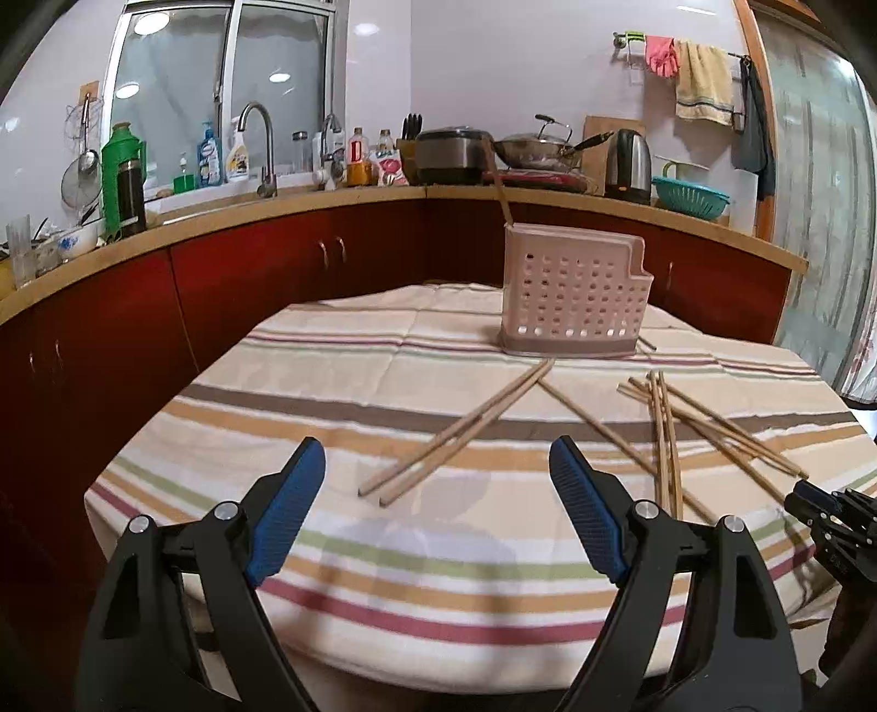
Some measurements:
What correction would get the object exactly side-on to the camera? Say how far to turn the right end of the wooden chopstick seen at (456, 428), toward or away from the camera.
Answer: turn it 38 degrees toward the camera
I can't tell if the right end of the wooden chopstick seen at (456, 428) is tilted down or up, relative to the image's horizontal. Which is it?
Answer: up
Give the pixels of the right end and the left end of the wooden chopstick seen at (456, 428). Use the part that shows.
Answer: (551, 356) and (358, 494)
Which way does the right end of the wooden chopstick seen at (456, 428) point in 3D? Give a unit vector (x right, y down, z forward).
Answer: x=0.71, y=-0.37, z=0.60
